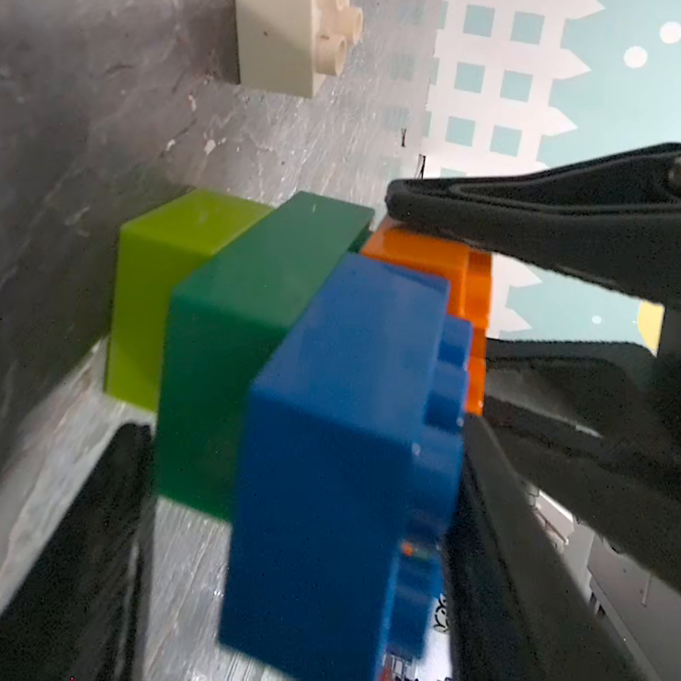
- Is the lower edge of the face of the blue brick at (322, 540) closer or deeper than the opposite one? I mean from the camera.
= Deeper.
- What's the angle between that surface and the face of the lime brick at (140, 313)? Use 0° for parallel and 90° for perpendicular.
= 2°.
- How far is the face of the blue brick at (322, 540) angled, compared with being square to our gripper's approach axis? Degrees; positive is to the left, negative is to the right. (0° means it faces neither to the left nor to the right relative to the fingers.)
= 15
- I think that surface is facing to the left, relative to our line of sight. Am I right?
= Yes.
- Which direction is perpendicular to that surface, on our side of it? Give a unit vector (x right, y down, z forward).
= [-0.17, 0.41, -0.90]
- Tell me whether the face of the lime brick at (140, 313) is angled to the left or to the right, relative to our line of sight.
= Left.
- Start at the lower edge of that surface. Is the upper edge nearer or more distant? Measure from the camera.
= Nearer.
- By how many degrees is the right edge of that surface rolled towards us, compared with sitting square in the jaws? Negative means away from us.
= 13
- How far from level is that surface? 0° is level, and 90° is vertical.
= 84°.
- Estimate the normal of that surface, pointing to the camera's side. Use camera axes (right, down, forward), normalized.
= [-0.15, 0.44, -0.89]
